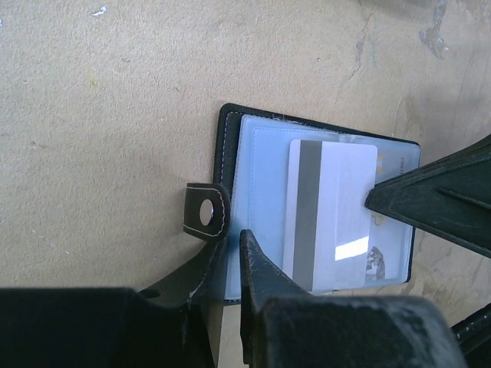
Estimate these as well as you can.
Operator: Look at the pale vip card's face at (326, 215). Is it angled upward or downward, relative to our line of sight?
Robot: Down.
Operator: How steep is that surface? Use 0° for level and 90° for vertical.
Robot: 5°.
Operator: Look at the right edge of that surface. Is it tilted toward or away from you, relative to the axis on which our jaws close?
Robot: Away.
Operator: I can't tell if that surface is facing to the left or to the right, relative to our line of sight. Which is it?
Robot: Right.
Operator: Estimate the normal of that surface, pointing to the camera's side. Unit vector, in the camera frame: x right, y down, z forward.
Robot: (0.38, 0.07, -0.92)
